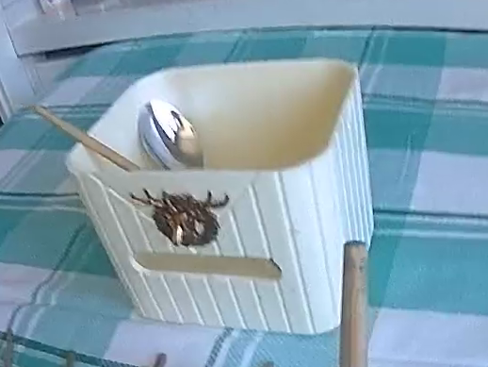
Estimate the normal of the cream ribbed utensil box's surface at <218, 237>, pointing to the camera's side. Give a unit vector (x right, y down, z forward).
(-0.30, 0.61, -0.74)

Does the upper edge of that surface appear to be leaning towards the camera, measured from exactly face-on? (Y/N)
Y

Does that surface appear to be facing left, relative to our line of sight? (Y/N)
Y

